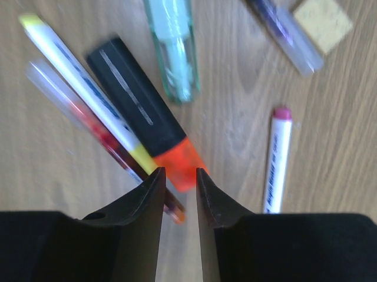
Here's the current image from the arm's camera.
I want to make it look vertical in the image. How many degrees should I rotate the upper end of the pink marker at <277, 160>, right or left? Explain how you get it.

Ends: upper <283, 106>; lower <271, 215>
Result: turn it 6° left

